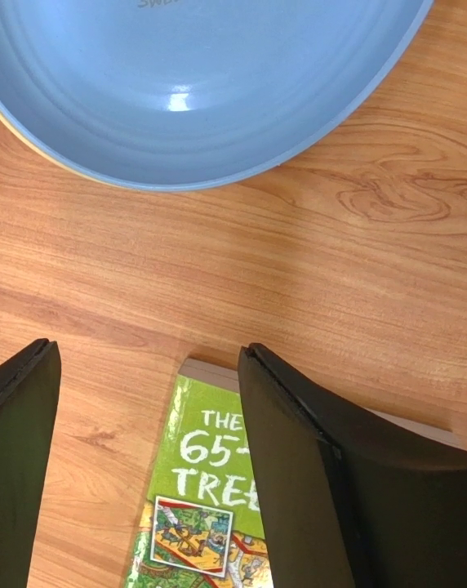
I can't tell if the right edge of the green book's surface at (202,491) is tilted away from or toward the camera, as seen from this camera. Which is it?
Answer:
toward
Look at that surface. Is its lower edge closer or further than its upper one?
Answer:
further
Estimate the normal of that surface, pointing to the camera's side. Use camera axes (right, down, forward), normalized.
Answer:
x=-0.10, y=0.22, z=-0.97
